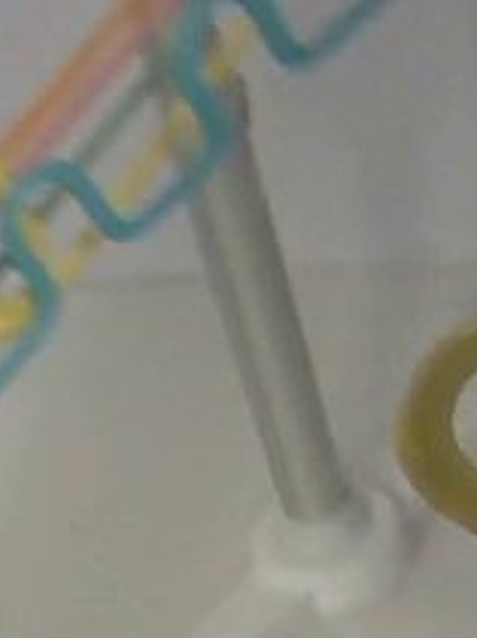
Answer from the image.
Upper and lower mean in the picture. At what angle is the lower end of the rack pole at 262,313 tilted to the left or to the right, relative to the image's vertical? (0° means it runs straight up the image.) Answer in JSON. {"direction": "right", "degrees": 15}
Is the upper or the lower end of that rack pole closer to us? the upper end
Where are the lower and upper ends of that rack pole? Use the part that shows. 318,526 and 204,92
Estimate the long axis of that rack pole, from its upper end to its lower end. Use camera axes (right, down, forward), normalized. (0.22, 0.68, 0.70)
